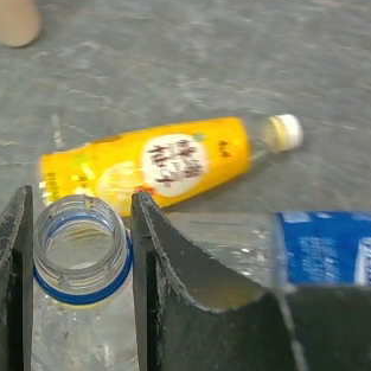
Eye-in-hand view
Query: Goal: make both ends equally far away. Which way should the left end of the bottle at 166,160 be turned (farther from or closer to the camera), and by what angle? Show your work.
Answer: Ends: left 39,186; right 302,132
Axis, right to left (right, down, forward): [-0.95, 0.21, -0.25]
Result: Turn it farther from the camera by 14°.
